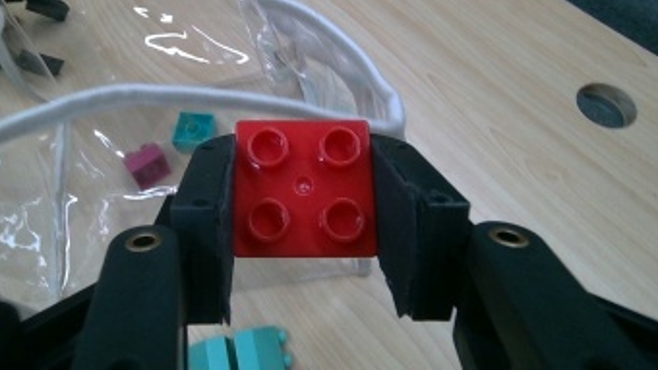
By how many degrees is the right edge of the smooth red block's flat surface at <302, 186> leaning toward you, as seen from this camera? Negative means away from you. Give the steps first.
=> Normal (right, down, forward): [0.11, -0.11, -0.99]
Result: -3
